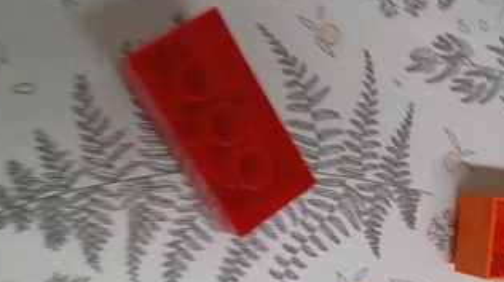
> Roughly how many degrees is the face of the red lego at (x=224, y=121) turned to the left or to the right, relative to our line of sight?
15 degrees to the right
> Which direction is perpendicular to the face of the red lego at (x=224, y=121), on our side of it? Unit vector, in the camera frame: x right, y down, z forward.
[0.31, -0.01, -0.95]
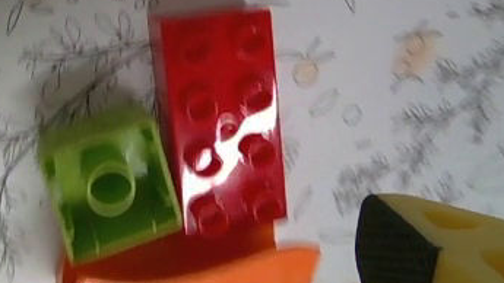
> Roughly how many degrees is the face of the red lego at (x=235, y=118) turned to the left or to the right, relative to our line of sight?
19 degrees to the right
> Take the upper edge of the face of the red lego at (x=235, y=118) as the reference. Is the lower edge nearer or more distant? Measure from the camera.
More distant
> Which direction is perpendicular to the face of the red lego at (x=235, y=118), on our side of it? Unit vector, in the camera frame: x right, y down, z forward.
[0.34, 0.29, -0.89]
